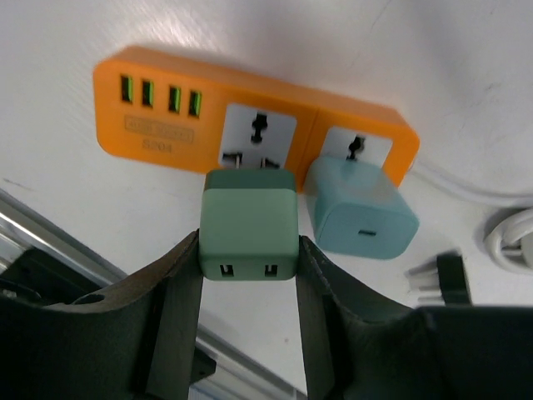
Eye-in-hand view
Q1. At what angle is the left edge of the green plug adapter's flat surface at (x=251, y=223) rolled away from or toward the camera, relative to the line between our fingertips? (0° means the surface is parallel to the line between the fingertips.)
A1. 1° toward

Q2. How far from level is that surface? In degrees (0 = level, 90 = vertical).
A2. 53°

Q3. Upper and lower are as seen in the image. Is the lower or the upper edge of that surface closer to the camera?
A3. lower

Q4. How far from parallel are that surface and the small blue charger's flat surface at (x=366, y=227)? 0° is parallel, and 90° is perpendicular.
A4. 54°

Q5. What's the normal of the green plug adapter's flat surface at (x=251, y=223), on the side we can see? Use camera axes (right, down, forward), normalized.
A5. (0.01, -0.34, -0.94)

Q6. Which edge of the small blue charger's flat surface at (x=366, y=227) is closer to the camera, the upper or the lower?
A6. upper

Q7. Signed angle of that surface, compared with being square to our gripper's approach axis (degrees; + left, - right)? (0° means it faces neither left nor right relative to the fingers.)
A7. 1

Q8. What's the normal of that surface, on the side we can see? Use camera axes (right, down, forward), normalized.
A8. (-0.02, 0.55, -0.83)

